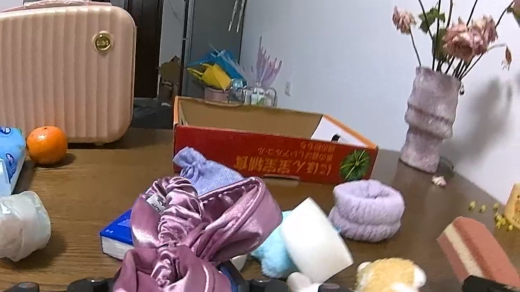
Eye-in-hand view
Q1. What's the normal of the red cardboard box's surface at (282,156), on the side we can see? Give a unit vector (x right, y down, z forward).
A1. x=0.23, y=0.36, z=-0.90

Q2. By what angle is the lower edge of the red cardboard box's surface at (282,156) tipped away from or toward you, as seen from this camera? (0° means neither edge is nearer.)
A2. 24° away from me.

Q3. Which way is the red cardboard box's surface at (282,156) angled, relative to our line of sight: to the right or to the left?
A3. To the right.

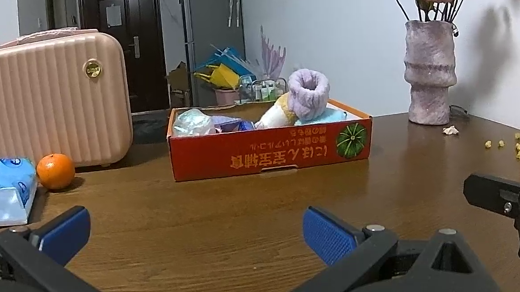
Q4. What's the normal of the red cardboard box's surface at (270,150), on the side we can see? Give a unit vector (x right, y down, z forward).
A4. x=0.22, y=0.34, z=-0.92

